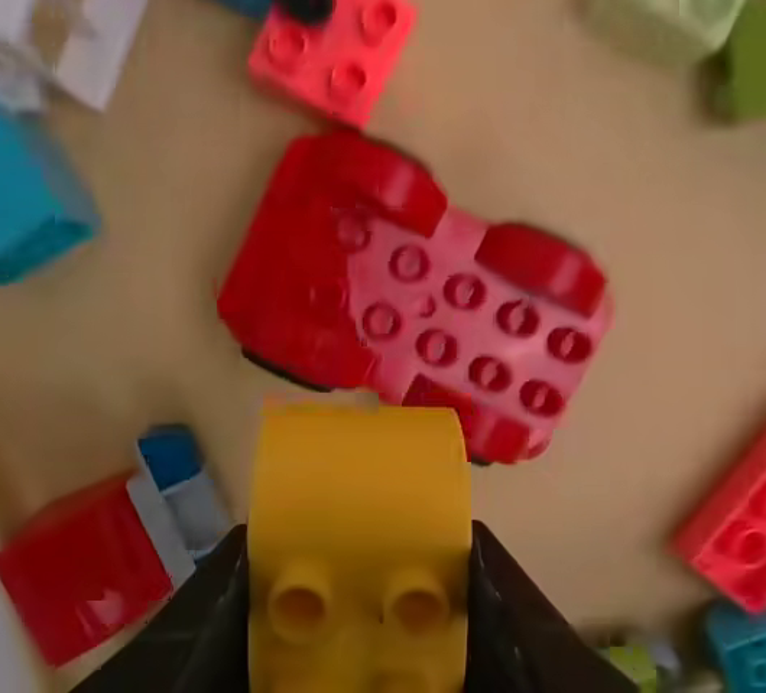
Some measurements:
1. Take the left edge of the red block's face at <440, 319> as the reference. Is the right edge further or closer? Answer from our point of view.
further
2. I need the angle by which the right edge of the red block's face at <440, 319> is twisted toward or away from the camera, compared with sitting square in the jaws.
5 deg away
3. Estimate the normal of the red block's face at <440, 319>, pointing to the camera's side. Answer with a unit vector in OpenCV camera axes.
[0.16, 0.15, -0.98]
